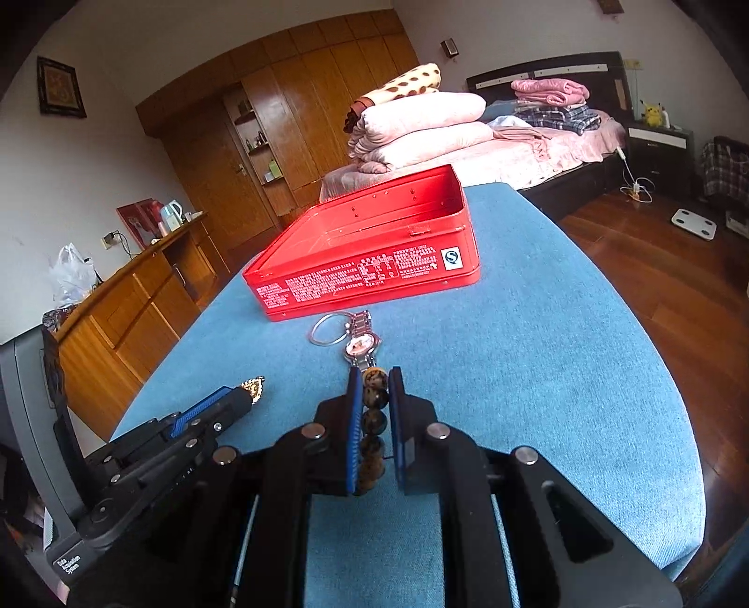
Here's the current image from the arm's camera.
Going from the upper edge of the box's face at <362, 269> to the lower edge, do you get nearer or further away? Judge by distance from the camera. further away
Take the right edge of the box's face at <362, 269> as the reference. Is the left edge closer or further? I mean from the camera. further
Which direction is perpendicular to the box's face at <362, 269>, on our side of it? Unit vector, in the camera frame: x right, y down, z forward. x=-0.19, y=0.59, z=-0.78
